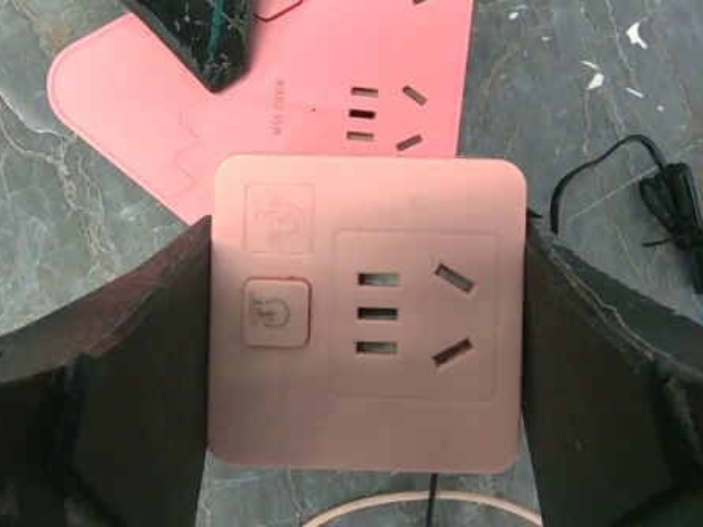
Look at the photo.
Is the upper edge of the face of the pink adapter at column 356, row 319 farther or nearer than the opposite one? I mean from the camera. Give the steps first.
Normal (right, down, forward): [-0.04, 0.08, -1.00]
Result: Nearer
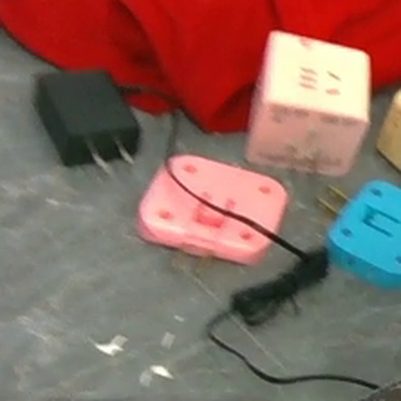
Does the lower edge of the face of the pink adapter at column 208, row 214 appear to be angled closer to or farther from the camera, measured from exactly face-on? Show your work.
Normal (right, down, forward): [0.14, -0.61, -0.78]
Result: Closer
